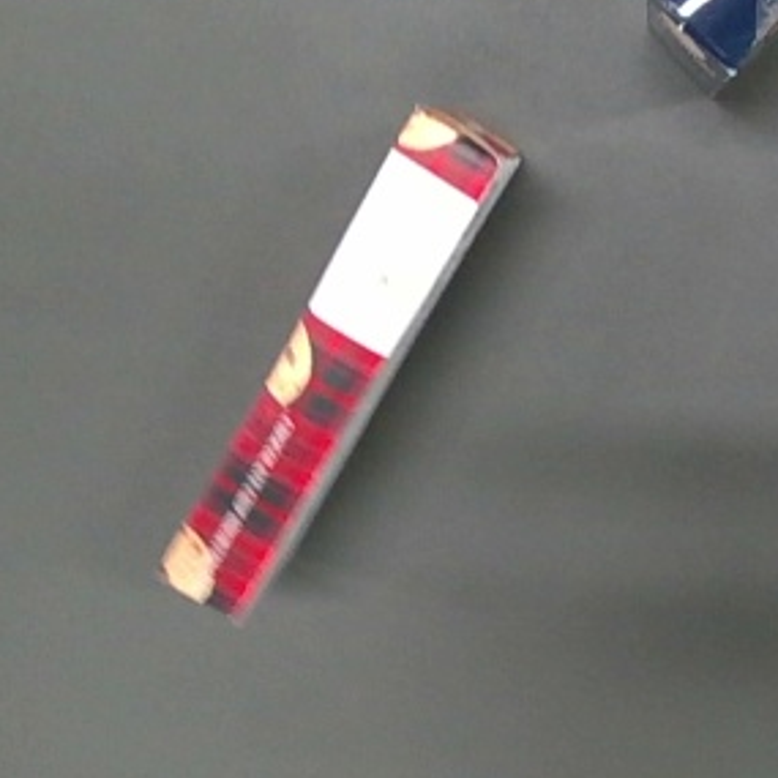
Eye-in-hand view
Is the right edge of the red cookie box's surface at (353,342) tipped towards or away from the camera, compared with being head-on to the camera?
towards
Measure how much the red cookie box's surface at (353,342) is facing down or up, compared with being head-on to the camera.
12° down
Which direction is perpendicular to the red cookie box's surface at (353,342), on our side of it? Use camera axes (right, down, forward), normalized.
x=-0.21, y=0.24, z=-0.95
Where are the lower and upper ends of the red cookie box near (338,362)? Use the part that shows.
(202,605) and (474,122)
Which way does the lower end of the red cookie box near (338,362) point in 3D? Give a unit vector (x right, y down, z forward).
x=-0.48, y=0.82, z=0.31
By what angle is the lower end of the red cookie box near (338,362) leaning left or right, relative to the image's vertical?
29° left
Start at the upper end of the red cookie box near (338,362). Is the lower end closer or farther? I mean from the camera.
farther
